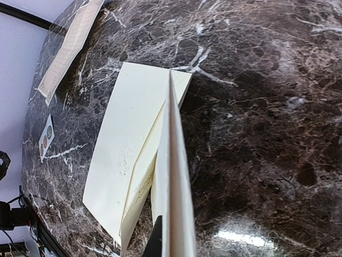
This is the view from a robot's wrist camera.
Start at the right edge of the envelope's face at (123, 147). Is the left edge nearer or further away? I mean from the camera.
Further away

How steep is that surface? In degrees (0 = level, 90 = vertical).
1 degree

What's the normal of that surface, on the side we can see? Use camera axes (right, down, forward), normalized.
[-0.56, -0.13, -0.82]

